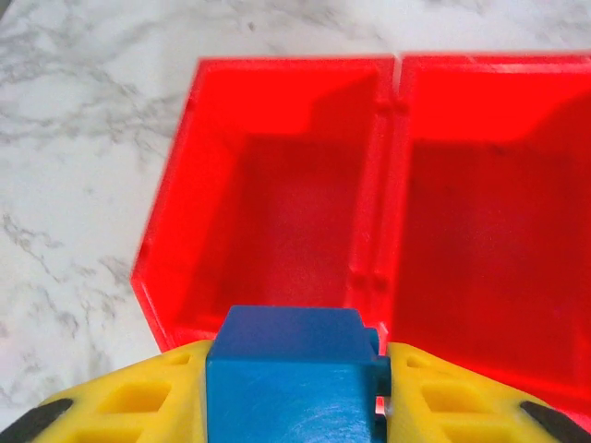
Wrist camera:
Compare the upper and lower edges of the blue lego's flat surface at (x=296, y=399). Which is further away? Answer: The lower edge
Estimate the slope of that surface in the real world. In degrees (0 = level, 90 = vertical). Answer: 29°
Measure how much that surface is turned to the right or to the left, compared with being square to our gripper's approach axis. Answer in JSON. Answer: {"direction": "left", "degrees": 1}
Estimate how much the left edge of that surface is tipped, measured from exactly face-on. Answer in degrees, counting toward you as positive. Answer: -1
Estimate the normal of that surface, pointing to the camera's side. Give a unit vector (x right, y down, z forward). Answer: [-0.02, 0.12, -0.99]
